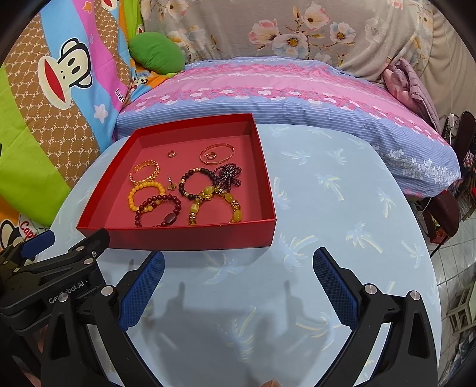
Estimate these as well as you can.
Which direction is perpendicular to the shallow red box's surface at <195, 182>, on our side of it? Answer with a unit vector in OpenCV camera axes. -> x=-0.06, y=-0.68, z=-0.73
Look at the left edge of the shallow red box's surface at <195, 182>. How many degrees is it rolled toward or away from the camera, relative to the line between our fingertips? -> away by 4 degrees
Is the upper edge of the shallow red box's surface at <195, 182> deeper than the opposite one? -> yes
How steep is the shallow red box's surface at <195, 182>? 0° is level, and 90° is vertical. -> 1 degree
